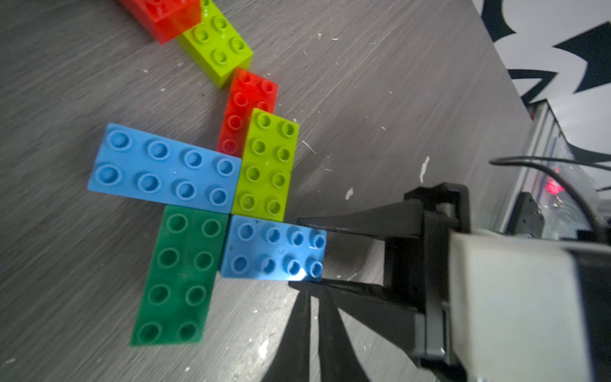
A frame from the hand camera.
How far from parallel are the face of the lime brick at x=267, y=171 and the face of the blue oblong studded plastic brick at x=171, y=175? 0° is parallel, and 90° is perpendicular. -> 3 deg
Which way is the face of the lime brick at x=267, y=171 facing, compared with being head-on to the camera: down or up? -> up
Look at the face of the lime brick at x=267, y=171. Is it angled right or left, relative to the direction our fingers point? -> right
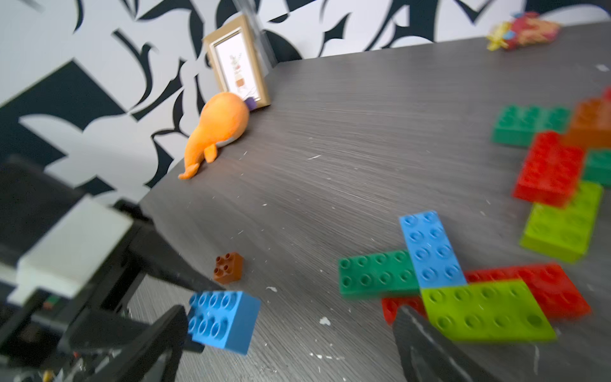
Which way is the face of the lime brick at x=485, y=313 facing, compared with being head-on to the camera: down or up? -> up
